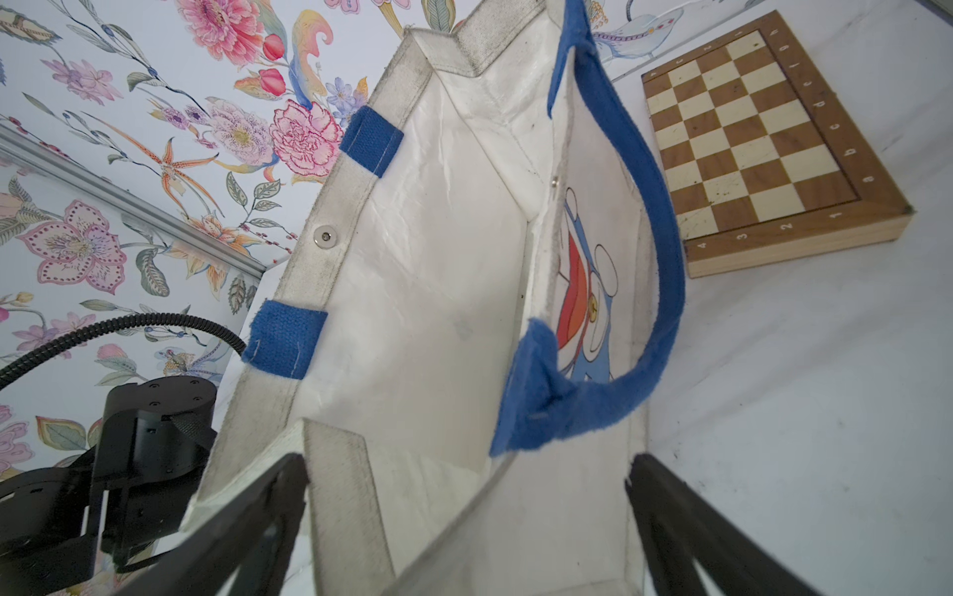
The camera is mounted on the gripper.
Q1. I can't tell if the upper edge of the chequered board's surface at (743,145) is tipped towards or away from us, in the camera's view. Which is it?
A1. Away.

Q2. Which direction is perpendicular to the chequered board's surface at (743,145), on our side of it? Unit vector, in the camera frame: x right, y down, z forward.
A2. (-0.54, -0.41, -0.73)

